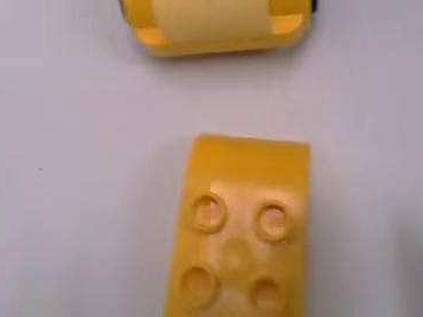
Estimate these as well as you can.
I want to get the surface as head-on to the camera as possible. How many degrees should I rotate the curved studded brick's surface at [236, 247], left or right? turn it 6° right
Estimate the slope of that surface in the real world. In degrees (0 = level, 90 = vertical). 4°
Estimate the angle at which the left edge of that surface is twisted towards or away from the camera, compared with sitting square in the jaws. 10° away
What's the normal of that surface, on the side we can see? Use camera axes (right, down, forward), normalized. x=-0.15, y=-0.13, z=-0.98
